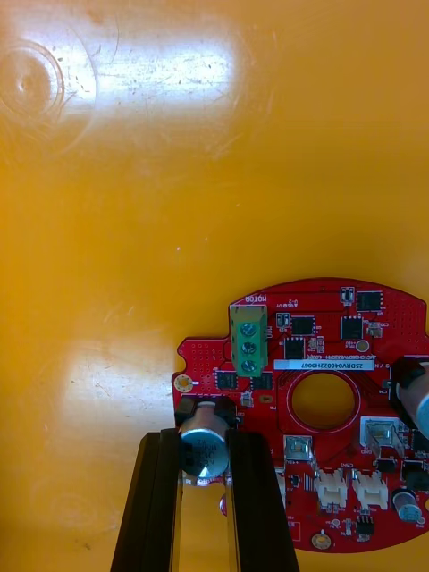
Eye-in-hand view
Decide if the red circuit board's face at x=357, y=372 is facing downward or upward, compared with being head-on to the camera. Down
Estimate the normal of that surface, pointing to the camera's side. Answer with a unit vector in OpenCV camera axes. [-0.12, 0.20, -0.97]
